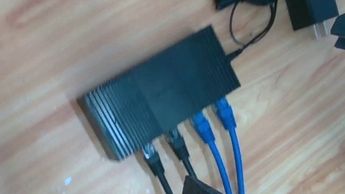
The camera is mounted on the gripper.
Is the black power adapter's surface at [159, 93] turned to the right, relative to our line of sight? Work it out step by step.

Normal (right, down, forward): [0.43, -0.10, -0.90]
Result: Yes.

